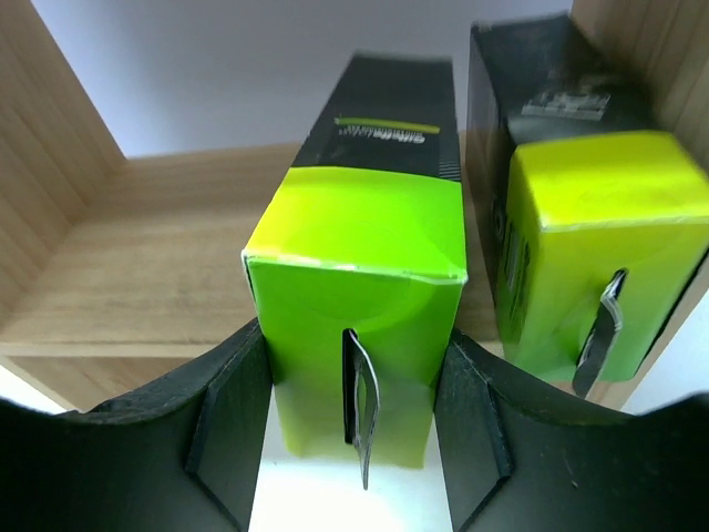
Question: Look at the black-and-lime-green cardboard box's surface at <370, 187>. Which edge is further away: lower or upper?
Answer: upper

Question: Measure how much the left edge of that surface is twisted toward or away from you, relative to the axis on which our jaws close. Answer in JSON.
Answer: {"direction": "none", "degrees": 0}

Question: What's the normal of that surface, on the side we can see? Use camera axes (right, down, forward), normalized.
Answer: [0.02, -0.75, -0.66]

